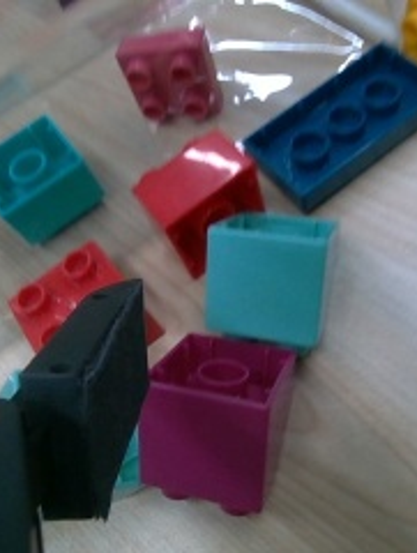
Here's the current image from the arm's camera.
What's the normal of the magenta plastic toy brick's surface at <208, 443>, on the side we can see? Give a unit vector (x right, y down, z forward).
[-0.31, 0.22, -0.92]
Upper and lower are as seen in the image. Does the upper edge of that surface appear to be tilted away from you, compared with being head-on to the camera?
No.
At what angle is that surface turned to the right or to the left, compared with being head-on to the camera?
Left by 21°.
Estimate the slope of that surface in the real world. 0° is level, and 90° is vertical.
39°.
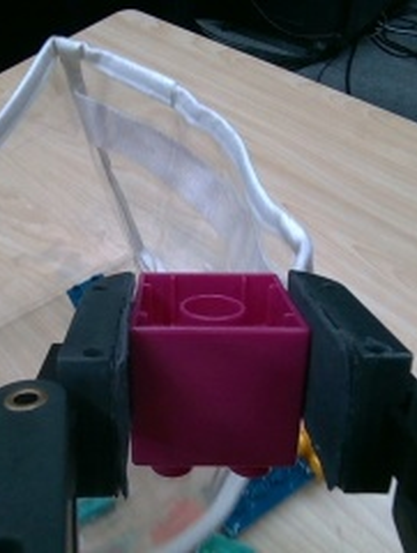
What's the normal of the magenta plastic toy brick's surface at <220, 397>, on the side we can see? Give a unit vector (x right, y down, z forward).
[0.06, 0.26, -0.96]
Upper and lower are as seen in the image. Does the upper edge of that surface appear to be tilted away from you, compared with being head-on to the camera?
No.
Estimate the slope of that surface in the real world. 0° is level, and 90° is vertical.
53°.
